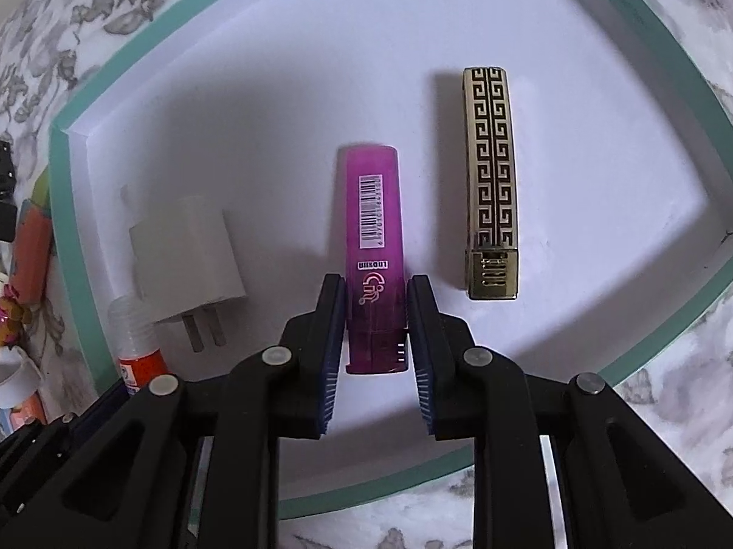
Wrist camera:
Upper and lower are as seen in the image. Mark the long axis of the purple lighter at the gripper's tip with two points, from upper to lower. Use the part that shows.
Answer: <374, 145> and <379, 373>
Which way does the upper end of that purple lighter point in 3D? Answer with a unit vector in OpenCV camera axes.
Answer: (-0.02, -0.99, 0.11)
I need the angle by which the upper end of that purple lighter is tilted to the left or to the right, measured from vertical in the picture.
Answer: to the left by 1 degree
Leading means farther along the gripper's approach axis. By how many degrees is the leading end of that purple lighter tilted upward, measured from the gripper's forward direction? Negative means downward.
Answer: 56
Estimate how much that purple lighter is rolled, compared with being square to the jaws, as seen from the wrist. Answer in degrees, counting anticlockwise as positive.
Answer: 1
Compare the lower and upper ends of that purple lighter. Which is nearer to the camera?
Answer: the lower end
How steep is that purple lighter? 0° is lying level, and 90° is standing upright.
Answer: 7 degrees
